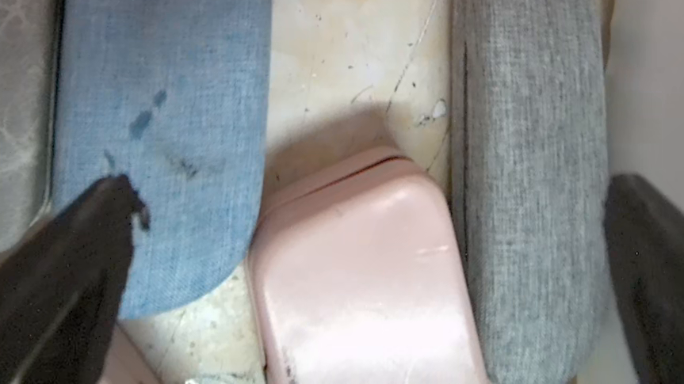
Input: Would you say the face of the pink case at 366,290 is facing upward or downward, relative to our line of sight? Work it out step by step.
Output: Normal (right, down, forward): x=0.28, y=0.37, z=-0.89
Result: down
